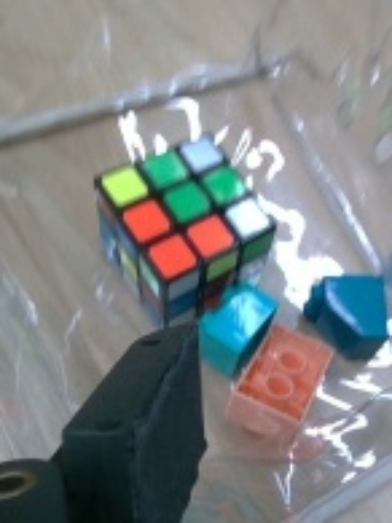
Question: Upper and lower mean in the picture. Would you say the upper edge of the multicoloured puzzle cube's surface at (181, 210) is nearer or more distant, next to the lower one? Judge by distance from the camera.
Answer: more distant

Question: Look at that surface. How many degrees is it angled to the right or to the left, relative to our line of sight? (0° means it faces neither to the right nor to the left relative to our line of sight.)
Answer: 3 degrees to the right

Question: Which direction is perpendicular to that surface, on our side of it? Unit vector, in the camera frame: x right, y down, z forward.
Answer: (0.06, -0.46, -0.89)

